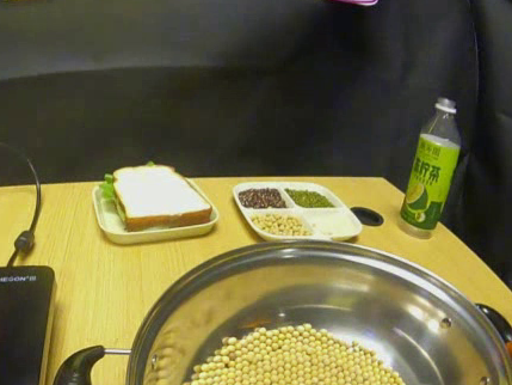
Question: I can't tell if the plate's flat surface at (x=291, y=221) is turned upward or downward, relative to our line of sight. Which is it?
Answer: Up

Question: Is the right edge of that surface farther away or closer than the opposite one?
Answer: Farther away

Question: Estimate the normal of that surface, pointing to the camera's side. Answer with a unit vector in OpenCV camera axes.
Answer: x=0.09, y=-0.90, z=-0.42

